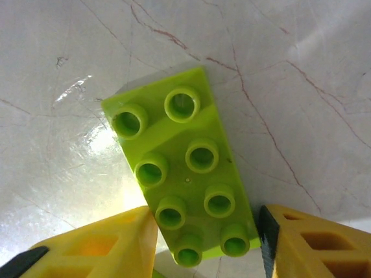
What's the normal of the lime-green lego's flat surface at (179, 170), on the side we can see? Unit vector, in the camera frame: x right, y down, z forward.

x=-0.06, y=0.33, z=-0.94

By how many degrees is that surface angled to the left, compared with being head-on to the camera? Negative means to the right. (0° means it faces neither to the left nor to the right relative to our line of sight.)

5

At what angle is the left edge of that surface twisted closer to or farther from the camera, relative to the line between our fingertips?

1 degree closer

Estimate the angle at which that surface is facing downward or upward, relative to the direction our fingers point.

11 degrees up

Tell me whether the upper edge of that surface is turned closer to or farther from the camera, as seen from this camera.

closer

